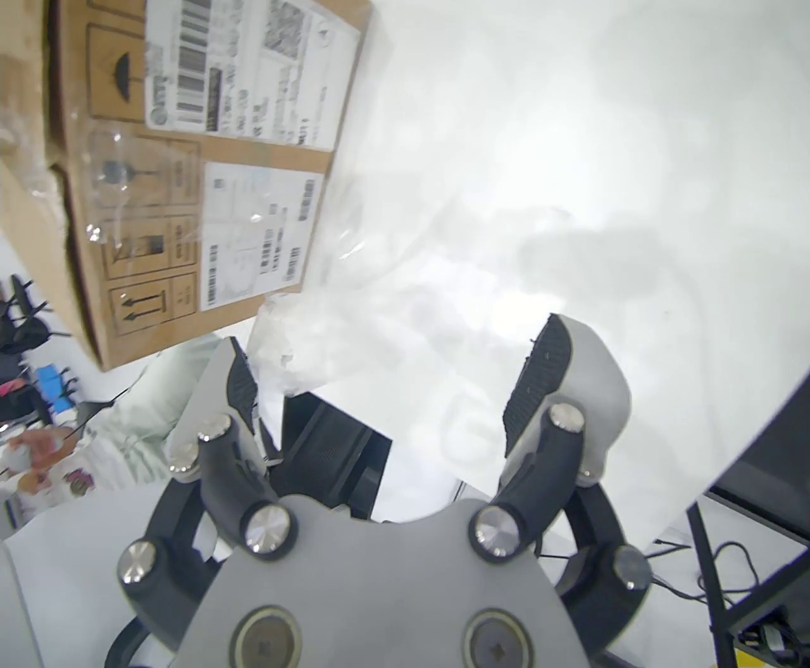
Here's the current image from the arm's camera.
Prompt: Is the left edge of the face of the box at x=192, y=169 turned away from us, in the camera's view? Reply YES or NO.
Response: NO

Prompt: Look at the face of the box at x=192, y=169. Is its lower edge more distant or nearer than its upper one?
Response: more distant

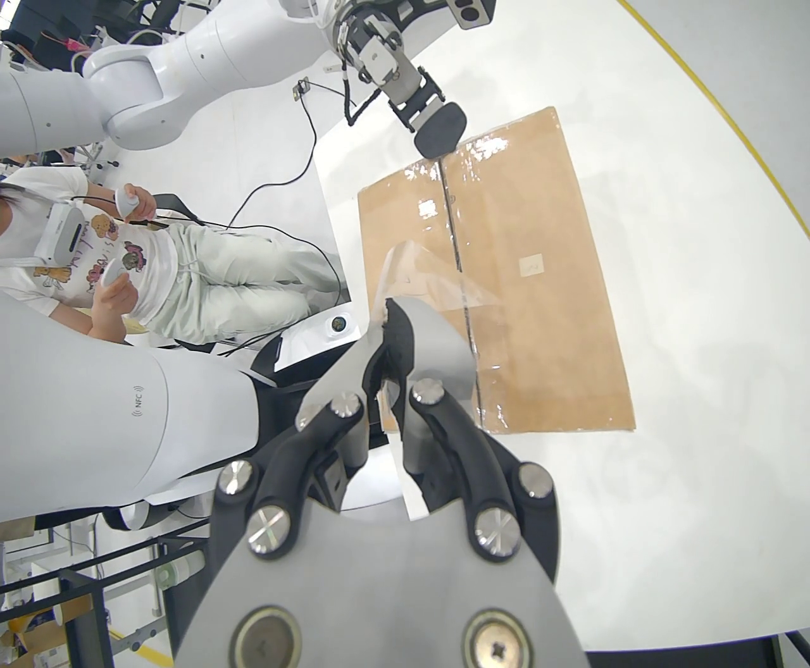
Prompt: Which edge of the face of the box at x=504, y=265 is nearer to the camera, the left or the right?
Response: right

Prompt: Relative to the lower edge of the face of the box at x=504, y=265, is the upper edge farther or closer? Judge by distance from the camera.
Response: farther

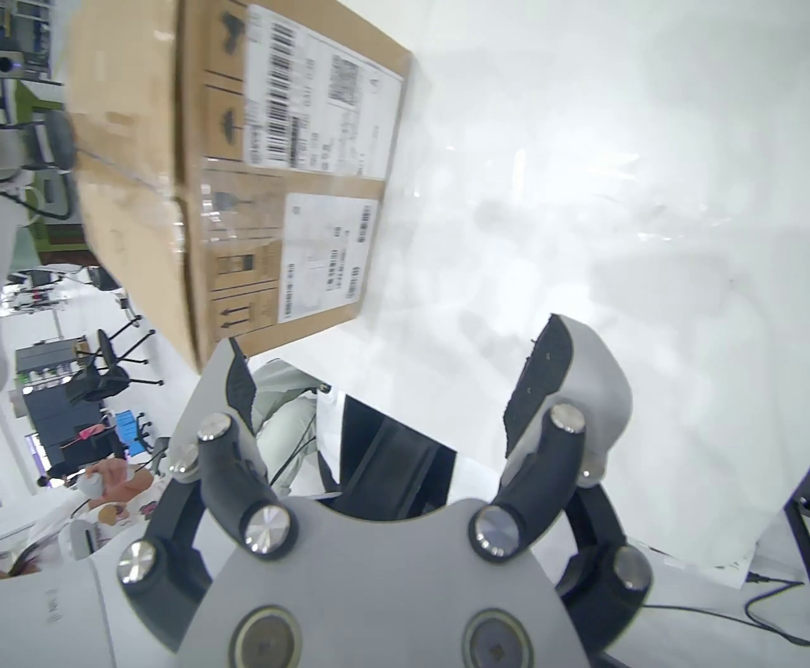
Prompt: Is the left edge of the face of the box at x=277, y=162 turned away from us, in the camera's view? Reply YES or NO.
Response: NO

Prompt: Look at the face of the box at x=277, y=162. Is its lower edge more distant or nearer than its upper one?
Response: more distant

